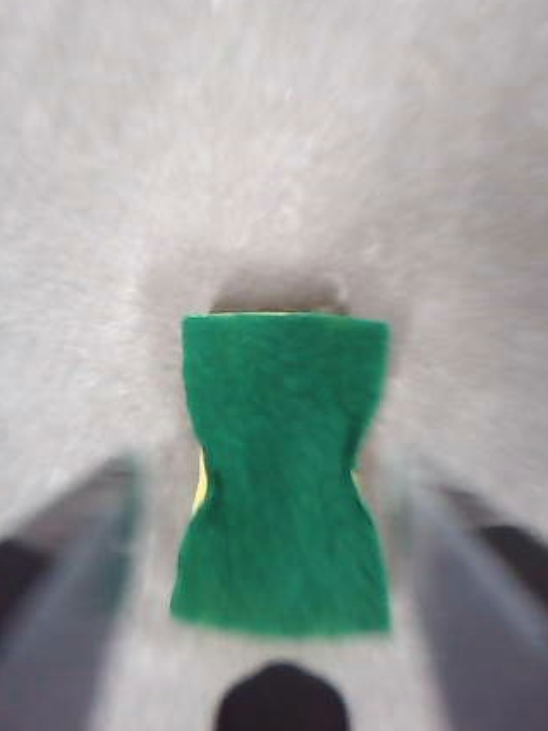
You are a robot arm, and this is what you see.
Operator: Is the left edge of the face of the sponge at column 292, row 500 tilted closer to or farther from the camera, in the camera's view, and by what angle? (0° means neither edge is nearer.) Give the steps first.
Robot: Normal (right, down, forward): (0.06, -0.04, -1.00)
Result: 5° closer to the camera.
